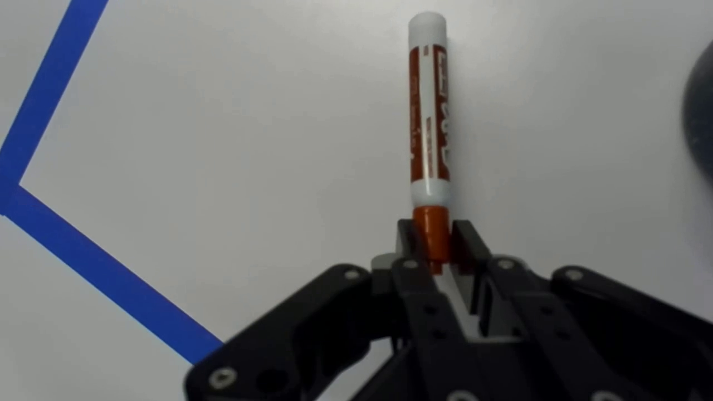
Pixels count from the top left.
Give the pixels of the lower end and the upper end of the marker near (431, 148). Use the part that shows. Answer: (434, 274) and (428, 12)
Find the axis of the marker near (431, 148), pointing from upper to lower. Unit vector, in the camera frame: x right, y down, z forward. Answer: (-0.01, 0.98, -0.20)
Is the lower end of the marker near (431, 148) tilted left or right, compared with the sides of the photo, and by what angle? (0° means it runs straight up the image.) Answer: Right by 1°
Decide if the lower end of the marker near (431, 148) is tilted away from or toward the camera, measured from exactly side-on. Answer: Toward
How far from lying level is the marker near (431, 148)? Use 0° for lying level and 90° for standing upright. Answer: 13°
